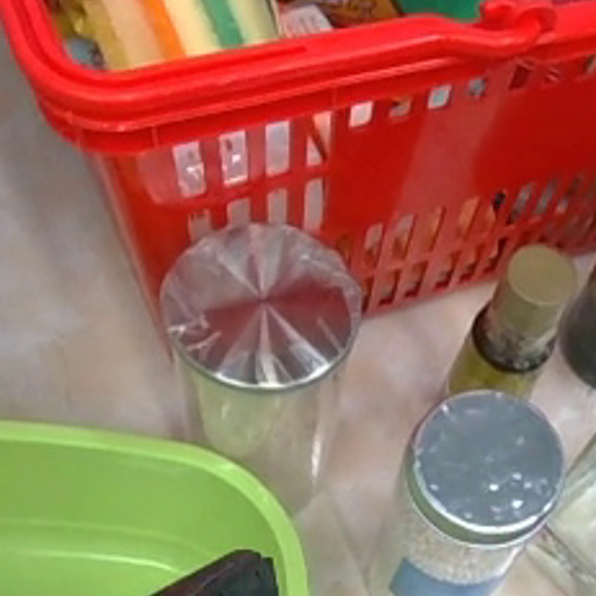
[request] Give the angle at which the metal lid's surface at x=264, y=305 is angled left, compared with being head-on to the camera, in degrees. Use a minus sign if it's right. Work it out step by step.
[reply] Normal (right, down, forward): [0.05, -0.48, -0.87]
Result: -1
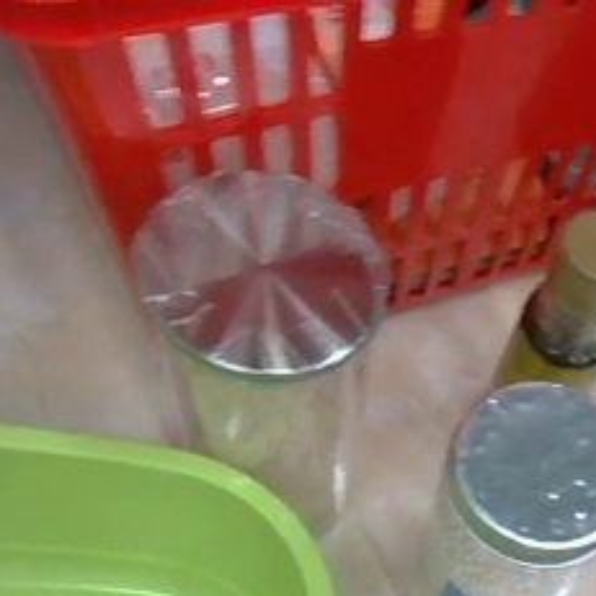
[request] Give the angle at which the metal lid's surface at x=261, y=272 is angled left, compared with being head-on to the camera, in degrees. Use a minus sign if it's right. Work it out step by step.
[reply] Normal (right, down, forward): [0.03, -0.50, -0.86]
Result: 0
